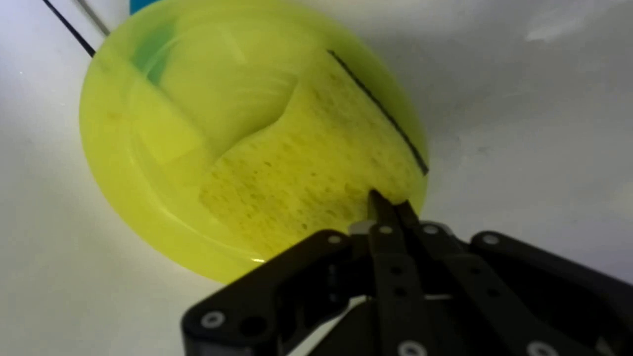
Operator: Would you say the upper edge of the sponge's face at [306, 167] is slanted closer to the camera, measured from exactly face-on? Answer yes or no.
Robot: Yes.
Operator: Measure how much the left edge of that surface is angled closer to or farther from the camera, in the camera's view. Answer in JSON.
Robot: {"direction": "farther", "degrees": 18}
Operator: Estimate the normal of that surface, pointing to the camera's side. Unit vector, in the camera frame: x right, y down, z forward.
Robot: x=-0.27, y=0.41, z=-0.87
